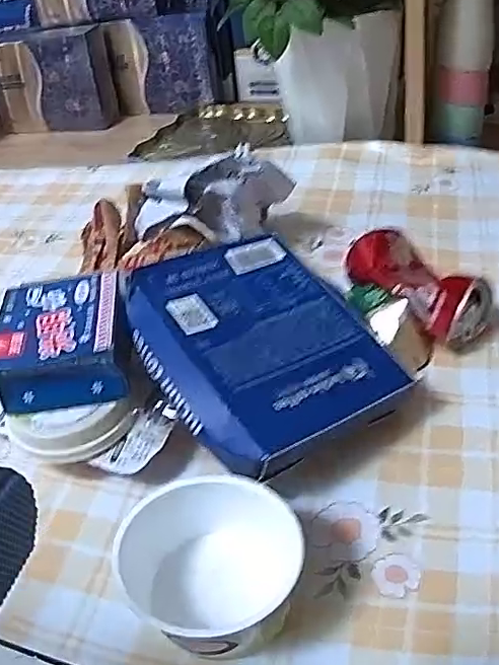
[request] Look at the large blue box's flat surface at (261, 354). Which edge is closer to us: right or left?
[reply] left
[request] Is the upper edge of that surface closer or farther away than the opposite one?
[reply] farther away
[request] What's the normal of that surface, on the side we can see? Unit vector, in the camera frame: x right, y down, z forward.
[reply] [0.15, -0.69, -0.70]
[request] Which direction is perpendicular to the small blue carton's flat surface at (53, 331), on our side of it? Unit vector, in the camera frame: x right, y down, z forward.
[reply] [-0.09, -0.77, -0.64]
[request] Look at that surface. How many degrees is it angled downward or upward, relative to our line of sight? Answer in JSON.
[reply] {"direction": "up", "degrees": 53}
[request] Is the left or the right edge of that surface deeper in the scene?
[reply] left
